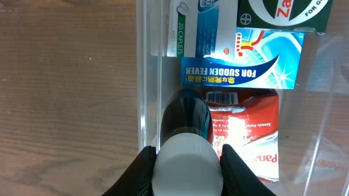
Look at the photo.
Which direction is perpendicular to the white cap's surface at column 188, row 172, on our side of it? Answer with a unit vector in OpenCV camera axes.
(0.04, -0.04, -1.00)

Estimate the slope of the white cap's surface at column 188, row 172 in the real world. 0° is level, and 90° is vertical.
23 degrees

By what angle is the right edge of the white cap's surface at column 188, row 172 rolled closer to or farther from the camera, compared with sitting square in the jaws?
4 degrees farther

